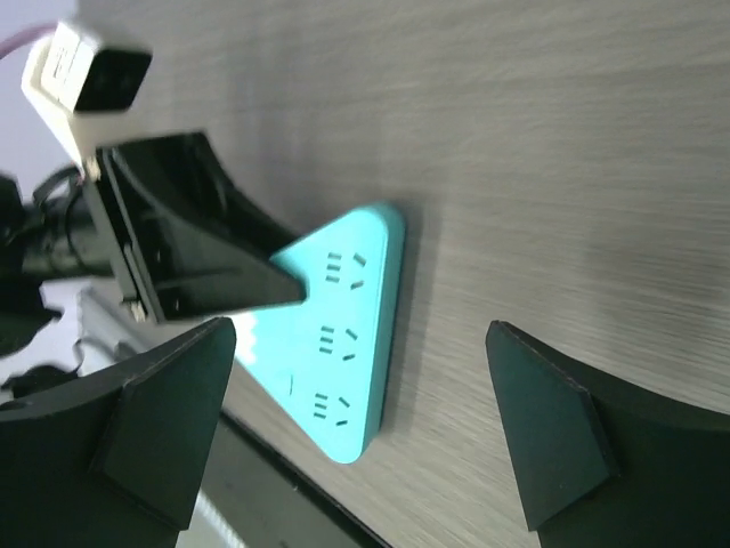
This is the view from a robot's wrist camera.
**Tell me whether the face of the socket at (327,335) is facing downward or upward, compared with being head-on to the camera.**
down

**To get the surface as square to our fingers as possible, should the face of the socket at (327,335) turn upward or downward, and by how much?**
turn it 32° down

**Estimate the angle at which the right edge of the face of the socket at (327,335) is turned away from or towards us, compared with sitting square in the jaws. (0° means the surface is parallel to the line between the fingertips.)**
15° towards

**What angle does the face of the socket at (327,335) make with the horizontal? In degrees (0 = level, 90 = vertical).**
30°

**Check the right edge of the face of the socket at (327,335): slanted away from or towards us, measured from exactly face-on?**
towards

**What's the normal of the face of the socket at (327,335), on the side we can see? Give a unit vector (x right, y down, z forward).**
[-0.26, 0.29, -0.92]

